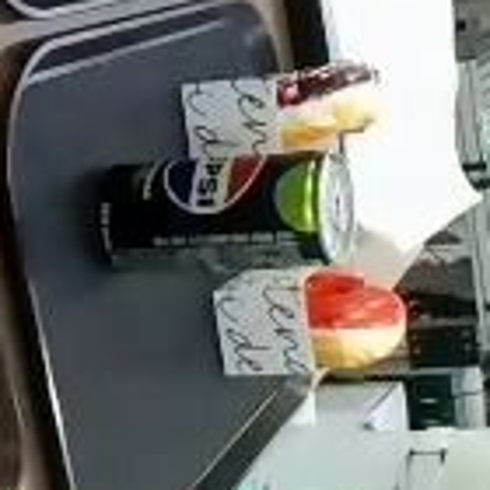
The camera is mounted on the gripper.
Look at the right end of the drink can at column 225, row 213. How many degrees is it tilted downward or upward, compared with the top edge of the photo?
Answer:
up by 3°
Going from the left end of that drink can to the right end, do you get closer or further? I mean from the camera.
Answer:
closer
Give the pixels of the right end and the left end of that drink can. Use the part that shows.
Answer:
column 350, row 206 and column 101, row 220
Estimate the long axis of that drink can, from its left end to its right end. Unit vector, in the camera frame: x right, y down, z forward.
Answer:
(0.84, -0.03, -0.54)
